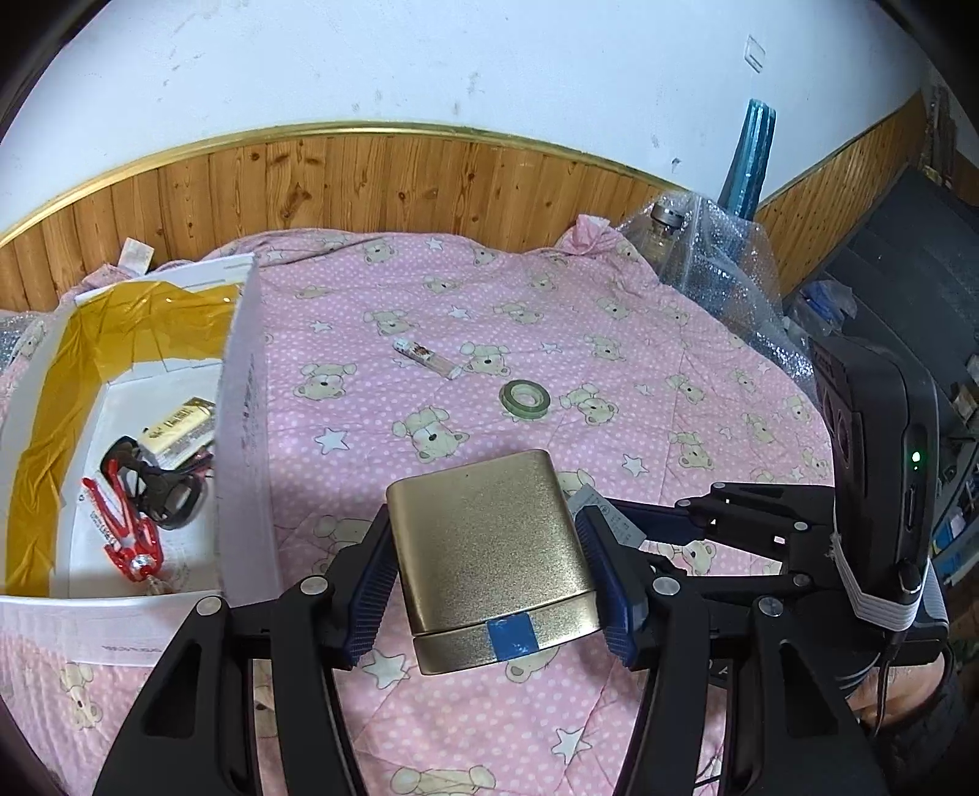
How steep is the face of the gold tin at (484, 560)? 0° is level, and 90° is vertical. 20 deg.
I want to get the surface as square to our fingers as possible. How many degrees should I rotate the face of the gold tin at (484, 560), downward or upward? Turn it down by 45 deg.
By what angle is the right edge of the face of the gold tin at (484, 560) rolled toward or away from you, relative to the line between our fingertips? Toward by 4 deg.
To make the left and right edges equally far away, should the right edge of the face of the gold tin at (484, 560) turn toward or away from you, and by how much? Turn it away from me by 4 deg.
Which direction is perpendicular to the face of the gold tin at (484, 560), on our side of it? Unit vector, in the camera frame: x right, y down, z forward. (-0.06, -0.54, -0.84)
